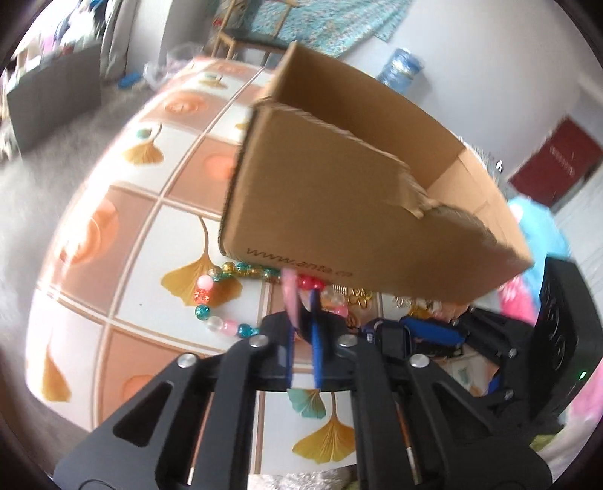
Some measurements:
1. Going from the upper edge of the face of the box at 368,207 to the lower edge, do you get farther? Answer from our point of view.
Yes
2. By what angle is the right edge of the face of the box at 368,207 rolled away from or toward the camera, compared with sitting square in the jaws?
3 degrees toward
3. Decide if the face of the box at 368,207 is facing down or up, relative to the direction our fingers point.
Down
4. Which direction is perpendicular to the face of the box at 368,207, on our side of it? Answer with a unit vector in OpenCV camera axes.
[-0.06, 0.84, -0.53]
